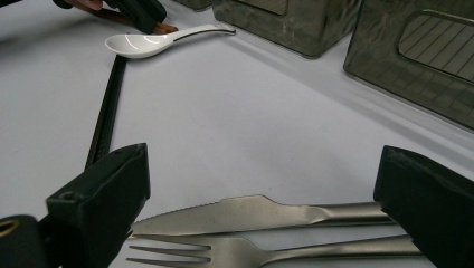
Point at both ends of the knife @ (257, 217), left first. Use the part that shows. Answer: (132, 221) and (391, 211)
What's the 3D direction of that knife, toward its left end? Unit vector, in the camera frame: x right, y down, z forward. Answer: [-0.99, 0.07, 0.11]
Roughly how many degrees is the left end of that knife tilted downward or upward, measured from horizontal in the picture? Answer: 2 degrees downward.
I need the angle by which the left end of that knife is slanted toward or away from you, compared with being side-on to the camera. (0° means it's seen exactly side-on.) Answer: 3 degrees away from me.
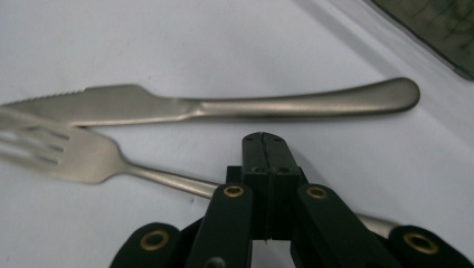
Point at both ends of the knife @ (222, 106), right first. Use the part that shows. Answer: (419, 104) and (5, 109)
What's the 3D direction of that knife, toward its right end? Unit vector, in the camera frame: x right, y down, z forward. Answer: [1.00, -0.01, -0.01]
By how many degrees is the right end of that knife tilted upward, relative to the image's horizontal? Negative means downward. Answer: 1
